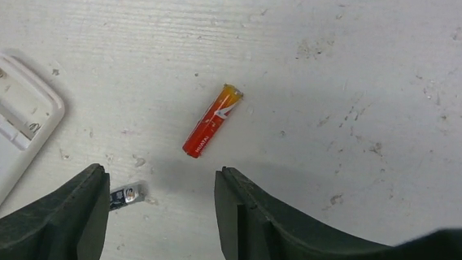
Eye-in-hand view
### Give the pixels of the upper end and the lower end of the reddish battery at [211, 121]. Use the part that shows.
[235, 87] and [188, 154]

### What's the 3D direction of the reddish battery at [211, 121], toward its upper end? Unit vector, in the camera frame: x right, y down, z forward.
(0.58, -0.81, -0.14)

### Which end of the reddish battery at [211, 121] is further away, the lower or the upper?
the lower end

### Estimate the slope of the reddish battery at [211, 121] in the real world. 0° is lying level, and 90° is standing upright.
1 degree

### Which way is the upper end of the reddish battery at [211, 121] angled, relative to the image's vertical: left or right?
right

